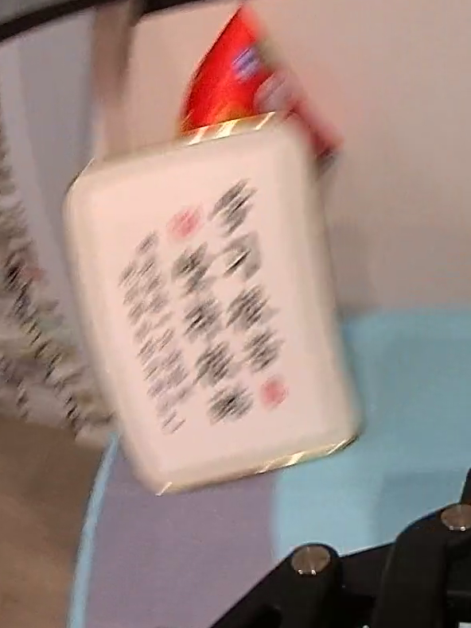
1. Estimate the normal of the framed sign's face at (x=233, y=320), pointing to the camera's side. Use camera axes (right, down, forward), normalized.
[-0.11, 0.20, -0.97]
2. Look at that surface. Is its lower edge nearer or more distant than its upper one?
More distant
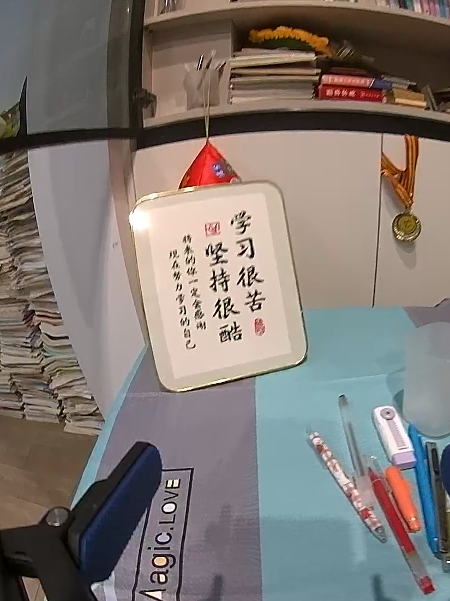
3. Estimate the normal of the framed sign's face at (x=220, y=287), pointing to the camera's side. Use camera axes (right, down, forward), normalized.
[0.09, -0.04, -1.00]
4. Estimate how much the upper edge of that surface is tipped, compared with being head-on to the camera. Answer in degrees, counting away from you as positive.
5
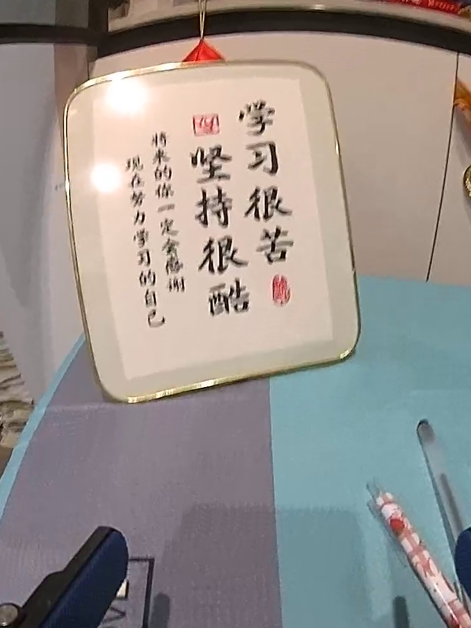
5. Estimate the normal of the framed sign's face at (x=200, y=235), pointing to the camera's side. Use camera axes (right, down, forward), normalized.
[0.15, 0.05, -0.99]
